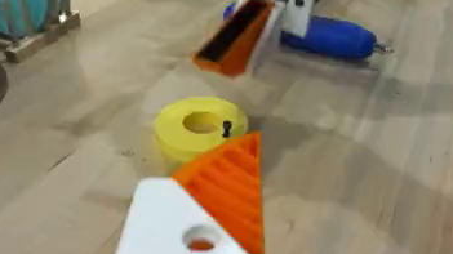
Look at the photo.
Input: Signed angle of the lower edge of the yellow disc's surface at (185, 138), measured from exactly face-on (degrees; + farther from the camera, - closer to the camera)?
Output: -51
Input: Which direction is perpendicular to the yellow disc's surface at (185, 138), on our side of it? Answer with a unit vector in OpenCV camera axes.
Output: (0.01, -0.80, -0.60)
